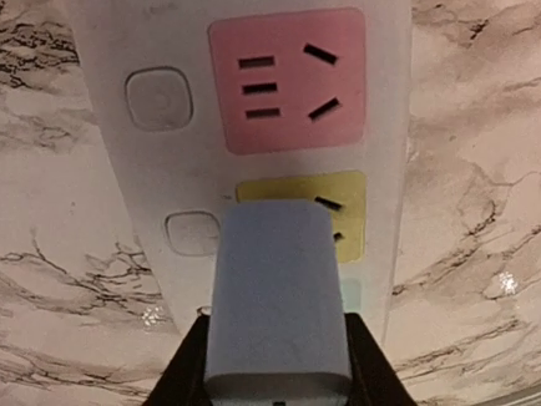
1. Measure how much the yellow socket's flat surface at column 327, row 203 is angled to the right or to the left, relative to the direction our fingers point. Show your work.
Normal (right, down, forward): x=0.03, y=0.63, z=-0.78
Fingers: x=0.01, y=-0.59, z=0.80
Result: 2° to the right.
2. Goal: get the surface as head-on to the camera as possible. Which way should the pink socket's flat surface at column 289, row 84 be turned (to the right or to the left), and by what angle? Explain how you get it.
Normal (right, down, forward): x=0.02, y=0.63, z=-0.77
Result: Turn it 4° to the left.
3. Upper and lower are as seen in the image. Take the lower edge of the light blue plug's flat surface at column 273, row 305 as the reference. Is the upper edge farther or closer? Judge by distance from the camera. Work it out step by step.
Normal (right, down, forward): x=-0.02, y=-0.72, z=-0.69
Result: Farther.
